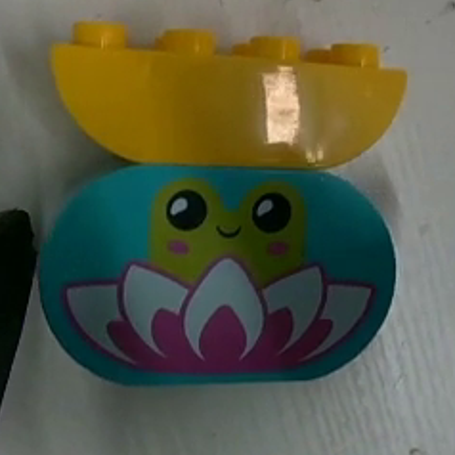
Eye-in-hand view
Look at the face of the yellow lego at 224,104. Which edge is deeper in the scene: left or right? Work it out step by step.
Normal (right, down, forward): x=0.17, y=0.14, z=-0.97
Result: the right edge

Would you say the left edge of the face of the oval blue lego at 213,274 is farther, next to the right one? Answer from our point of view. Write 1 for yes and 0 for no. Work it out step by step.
Normal (right, down, forward): x=0.18, y=0.15, z=-0.97
Result: 0

